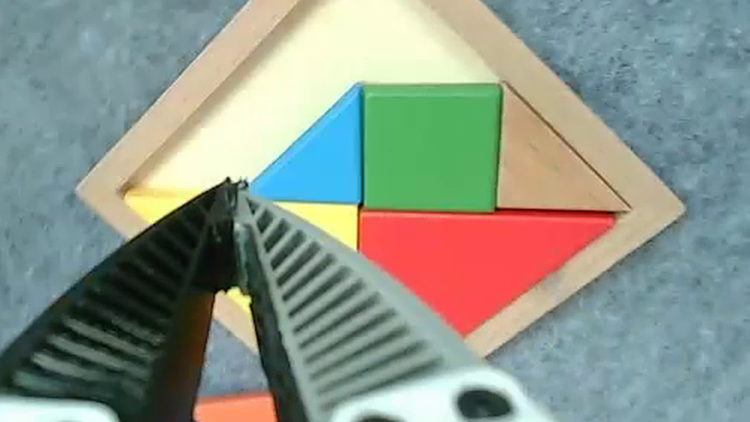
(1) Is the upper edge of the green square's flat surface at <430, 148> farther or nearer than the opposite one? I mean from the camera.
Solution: Nearer.
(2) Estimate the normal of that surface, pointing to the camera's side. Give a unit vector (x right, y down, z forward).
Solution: (0.02, 0.42, -0.91)
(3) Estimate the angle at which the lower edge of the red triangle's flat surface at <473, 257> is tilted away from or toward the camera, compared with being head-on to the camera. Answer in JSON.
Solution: {"direction": "away", "degrees": 31}
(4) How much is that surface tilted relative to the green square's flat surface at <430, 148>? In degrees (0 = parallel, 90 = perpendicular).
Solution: 3 deg.
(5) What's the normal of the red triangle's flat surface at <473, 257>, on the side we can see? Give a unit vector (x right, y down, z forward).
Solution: (0.02, 0.46, -0.89)
